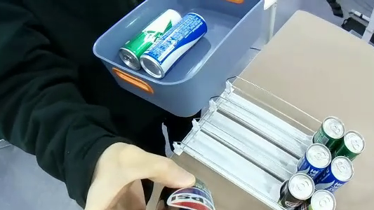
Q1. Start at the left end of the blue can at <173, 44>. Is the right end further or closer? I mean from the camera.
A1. Further.

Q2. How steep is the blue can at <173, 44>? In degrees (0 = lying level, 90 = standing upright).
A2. 0 degrees.

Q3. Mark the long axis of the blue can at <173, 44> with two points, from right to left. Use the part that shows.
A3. <202, 18> and <145, 71>

